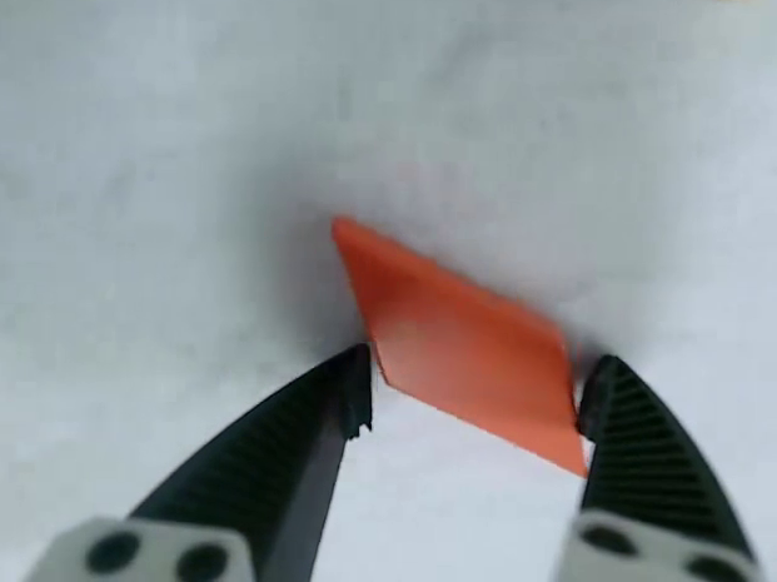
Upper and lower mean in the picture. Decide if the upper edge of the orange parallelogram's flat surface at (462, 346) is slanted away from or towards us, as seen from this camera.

towards

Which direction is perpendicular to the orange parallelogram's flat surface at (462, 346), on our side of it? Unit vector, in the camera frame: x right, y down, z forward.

x=0.01, y=0.48, z=-0.87

